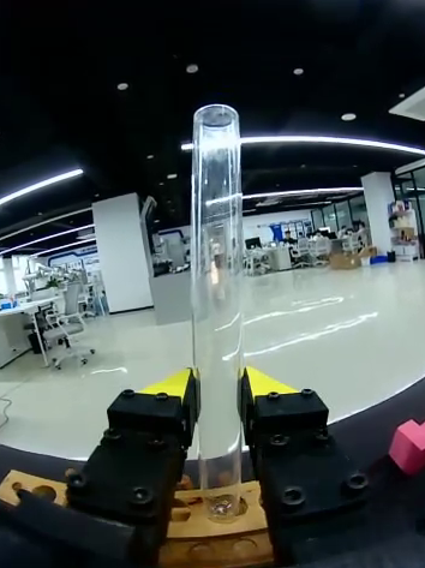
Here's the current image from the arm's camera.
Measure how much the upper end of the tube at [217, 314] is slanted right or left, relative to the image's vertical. 0°
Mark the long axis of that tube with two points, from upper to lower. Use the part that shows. [218, 105] and [219, 520]
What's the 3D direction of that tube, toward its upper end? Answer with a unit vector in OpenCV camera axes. (0.00, -1.00, -0.04)
